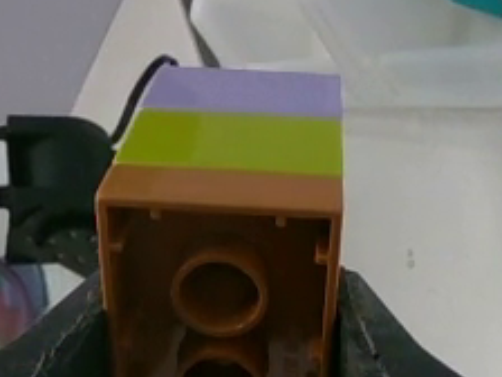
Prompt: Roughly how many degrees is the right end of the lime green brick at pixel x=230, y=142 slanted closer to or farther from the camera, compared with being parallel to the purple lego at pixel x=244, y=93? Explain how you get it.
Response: Ends: right x=342, y=147; left x=118, y=136
Axis, left to right (right, down, forward): x=1.00, y=0.05, z=-0.07
Other ends: right x=342, y=98; left x=144, y=87
Other axis, left to right: x=1.00, y=0.06, z=-0.03
Result: Closer by 2 degrees.

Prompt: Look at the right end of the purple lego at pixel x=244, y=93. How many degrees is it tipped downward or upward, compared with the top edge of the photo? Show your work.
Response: Ends: right x=342, y=98; left x=144, y=87
Result: Down by 3 degrees.

